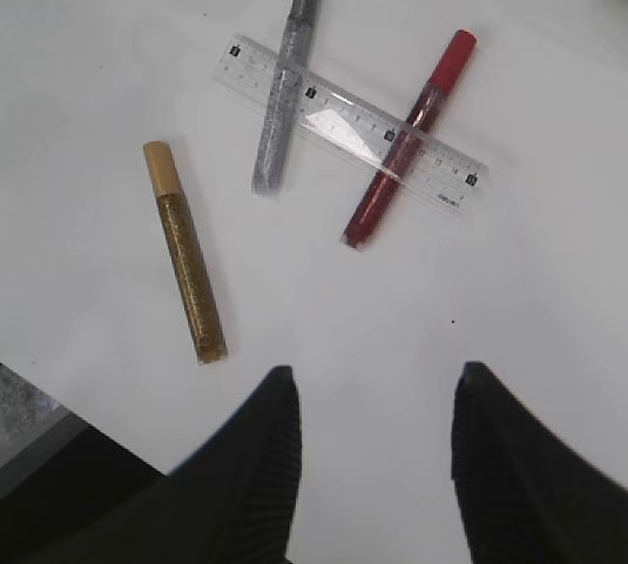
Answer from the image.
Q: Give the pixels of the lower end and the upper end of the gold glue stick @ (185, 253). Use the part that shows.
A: (214, 360) and (154, 141)
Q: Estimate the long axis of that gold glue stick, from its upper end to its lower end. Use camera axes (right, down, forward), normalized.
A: x=0.28, y=0.96, z=-0.07
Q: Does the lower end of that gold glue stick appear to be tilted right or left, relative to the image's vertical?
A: right
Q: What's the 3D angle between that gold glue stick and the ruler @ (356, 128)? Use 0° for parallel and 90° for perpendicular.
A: 42°
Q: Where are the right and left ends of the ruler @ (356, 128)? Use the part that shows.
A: (480, 200) and (223, 50)
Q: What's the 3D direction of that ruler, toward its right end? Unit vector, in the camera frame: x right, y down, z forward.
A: x=0.82, y=0.53, z=-0.21
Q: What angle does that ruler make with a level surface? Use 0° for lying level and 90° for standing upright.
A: 1°
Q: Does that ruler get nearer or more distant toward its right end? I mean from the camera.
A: nearer
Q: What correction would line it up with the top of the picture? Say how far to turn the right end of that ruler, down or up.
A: turn it up by 30°
